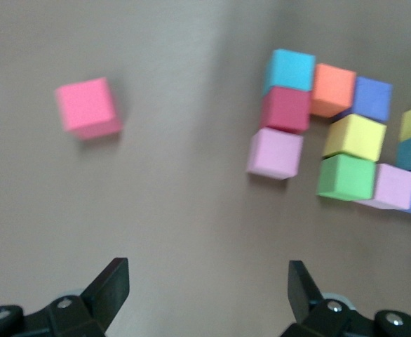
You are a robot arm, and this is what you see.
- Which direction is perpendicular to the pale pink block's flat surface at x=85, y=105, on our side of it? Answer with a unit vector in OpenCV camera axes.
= x=0.04, y=-0.11, z=-0.99
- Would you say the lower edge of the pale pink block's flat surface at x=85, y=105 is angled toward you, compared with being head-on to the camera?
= Yes
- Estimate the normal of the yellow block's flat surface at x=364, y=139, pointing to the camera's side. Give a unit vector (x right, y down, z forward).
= x=0.04, y=-0.10, z=-0.99
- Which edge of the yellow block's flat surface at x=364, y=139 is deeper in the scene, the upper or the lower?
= The upper edge
